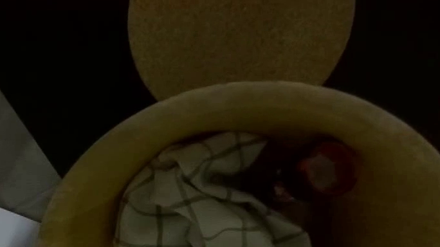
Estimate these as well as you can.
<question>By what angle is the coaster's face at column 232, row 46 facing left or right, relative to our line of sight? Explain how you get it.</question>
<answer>Normal (right, down, forward): x=0.07, y=0.23, z=-0.97
Result: 5° right</answer>
